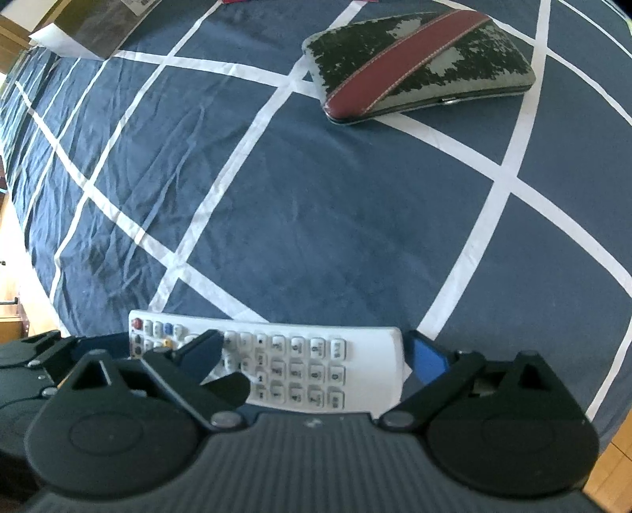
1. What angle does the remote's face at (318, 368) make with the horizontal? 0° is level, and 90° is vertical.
1 degree.
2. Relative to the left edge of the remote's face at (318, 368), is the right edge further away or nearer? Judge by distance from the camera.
Nearer.
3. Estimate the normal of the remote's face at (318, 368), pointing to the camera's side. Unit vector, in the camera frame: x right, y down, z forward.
[-0.23, -0.10, -0.97]
